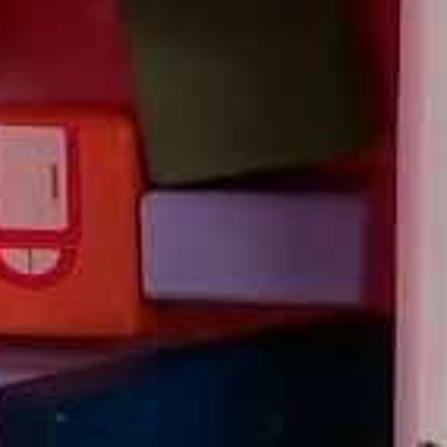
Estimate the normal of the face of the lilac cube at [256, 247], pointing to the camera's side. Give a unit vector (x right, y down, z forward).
x=-0.18, y=0.13, z=-0.98
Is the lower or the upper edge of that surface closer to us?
Upper.
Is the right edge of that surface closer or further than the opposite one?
Closer.
